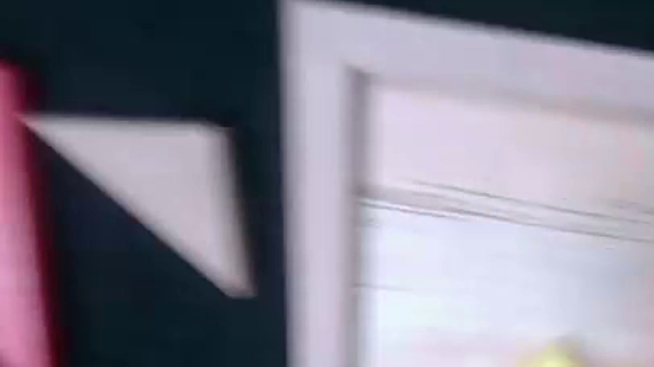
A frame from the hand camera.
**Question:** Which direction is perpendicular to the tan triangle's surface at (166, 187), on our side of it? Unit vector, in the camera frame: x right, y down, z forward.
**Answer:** x=-0.20, y=0.20, z=-0.96

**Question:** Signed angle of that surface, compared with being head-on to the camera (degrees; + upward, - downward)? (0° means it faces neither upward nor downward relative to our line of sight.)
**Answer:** -13

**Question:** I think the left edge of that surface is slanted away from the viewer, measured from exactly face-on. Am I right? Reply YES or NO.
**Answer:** YES

